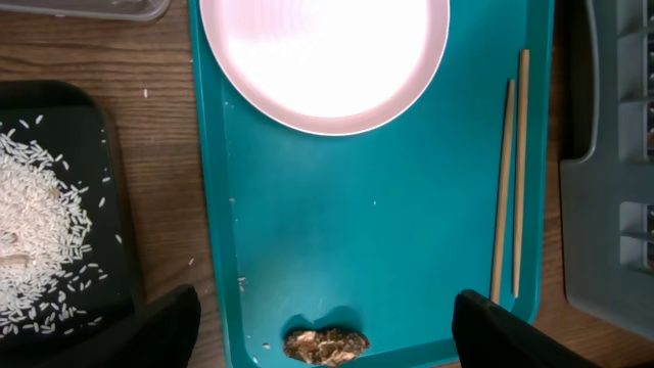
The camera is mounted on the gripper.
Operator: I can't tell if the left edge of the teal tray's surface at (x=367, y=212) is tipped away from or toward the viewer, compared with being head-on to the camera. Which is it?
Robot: toward the viewer
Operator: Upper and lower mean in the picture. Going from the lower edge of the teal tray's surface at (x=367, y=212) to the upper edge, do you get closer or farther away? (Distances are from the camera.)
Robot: closer
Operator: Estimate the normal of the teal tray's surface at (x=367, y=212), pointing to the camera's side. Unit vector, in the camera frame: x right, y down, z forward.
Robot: x=0.23, y=0.13, z=-0.96
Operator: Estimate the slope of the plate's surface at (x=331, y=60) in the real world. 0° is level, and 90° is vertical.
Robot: 0°
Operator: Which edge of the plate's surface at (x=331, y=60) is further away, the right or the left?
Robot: the right edge
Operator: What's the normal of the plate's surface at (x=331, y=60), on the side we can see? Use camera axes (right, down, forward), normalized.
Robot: x=0.24, y=0.12, z=-0.96
